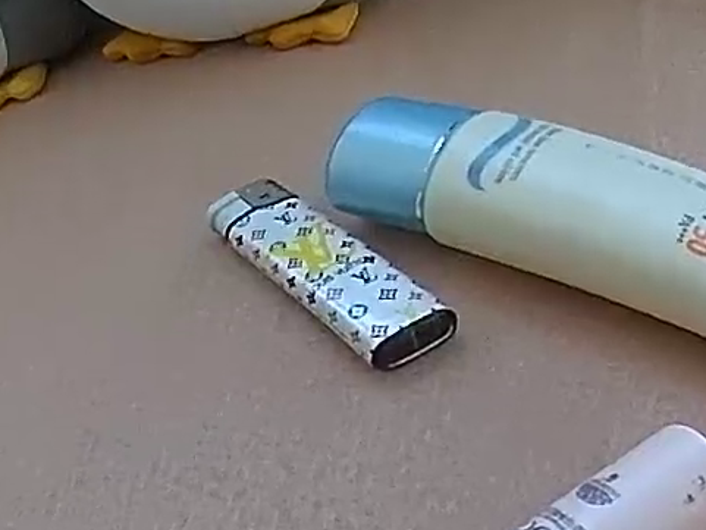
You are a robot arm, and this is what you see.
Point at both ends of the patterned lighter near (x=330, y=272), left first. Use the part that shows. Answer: (x=223, y=192) and (x=432, y=359)
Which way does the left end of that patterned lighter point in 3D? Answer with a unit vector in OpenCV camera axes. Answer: x=-0.52, y=-0.44, z=0.73
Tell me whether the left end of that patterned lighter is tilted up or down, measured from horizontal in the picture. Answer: up
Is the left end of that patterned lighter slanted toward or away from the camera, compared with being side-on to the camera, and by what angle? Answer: 49° away
